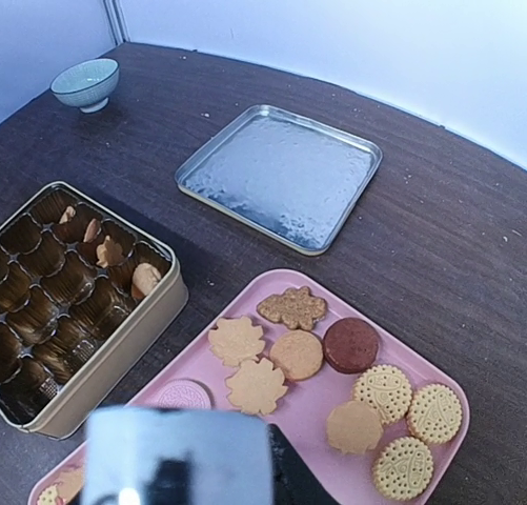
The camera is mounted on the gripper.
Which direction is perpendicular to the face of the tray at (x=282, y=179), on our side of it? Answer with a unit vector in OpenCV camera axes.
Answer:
(0.01, -0.56, -0.83)
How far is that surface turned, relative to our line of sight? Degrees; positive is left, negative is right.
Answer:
-3
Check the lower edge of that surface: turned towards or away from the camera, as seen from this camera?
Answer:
Towards the camera
